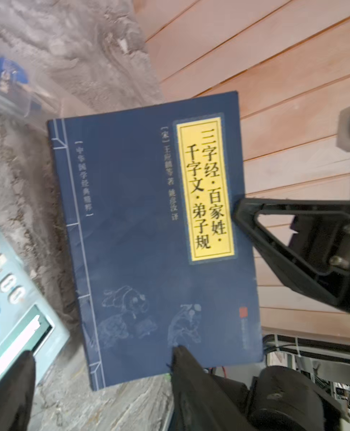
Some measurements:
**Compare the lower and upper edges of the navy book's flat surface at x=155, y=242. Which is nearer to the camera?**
Upper.

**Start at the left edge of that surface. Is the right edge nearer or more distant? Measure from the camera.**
More distant.

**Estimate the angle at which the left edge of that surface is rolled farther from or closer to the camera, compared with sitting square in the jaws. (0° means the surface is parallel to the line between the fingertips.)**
Closer by 1 degree.

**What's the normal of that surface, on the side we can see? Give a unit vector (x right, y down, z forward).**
[0.31, 0.07, -0.95]

